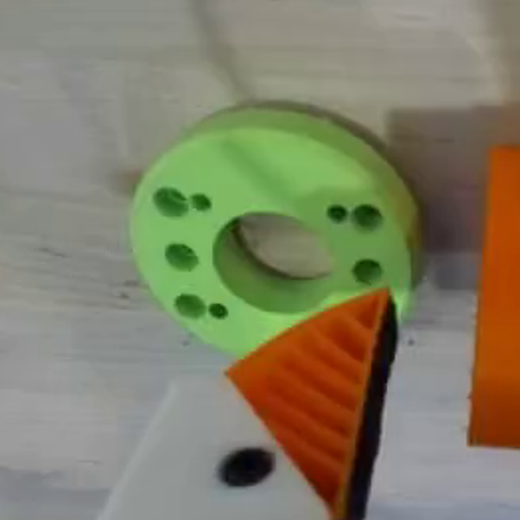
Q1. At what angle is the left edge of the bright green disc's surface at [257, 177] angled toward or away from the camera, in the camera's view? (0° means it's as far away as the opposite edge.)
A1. 19 degrees away from the camera

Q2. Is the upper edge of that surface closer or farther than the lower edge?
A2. closer

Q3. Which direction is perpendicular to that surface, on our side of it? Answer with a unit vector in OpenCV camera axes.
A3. (-0.28, 0.54, -0.80)

